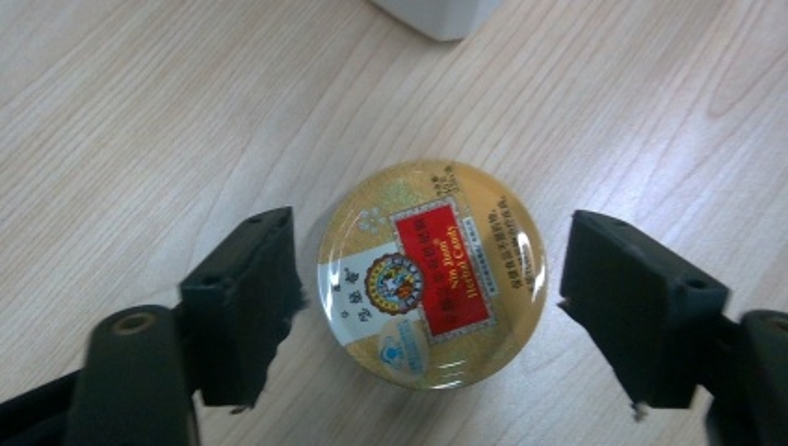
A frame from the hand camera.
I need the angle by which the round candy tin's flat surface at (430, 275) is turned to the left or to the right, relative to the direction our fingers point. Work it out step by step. Normal (right, down, forward): x=-0.03, y=-0.14, z=-0.99
Fingers: x=0.00, y=-0.30, z=0.95
Result: to the left by 2°
